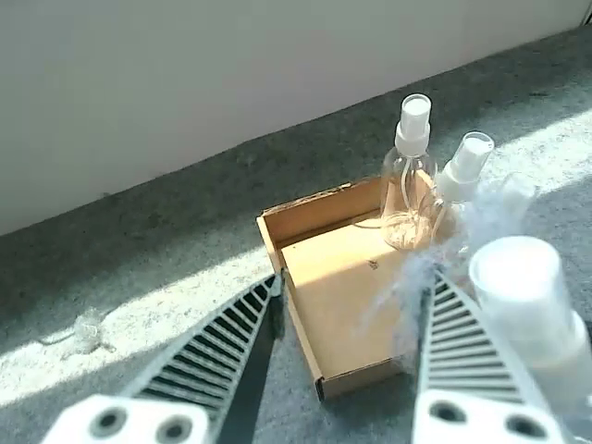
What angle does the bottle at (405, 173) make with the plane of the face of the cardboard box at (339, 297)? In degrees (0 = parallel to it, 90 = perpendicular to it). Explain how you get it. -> Ends: upper (419, 94); lower (392, 248)
Axis, lower to upper (right, down, forward): [-0.09, -0.61, -0.79]
Other normal: [-0.11, -0.64, -0.76]
Result: 88 degrees.
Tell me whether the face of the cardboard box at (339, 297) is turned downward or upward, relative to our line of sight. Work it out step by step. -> Normal (right, down, forward): [-0.11, -0.64, -0.76]
Result: Up.
